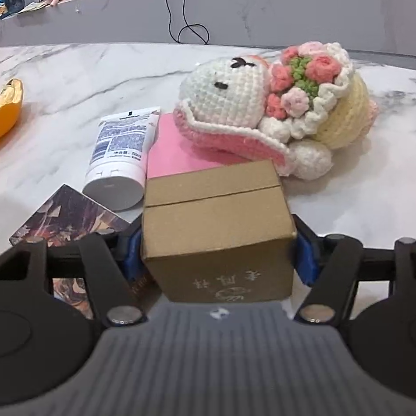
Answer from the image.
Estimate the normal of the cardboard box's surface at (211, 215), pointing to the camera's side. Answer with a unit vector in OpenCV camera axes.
x=-0.13, y=-0.60, z=-0.79
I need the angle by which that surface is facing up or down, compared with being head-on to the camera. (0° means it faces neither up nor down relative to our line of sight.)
36° up
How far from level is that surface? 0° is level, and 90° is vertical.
2°
